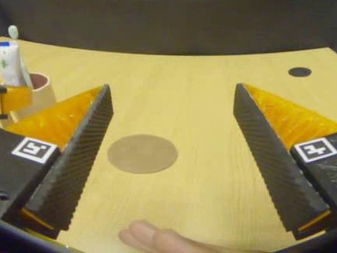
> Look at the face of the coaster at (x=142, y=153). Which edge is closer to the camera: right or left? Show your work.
Normal (right, down, forward): (-0.07, -0.72, -0.69)
Result: Right
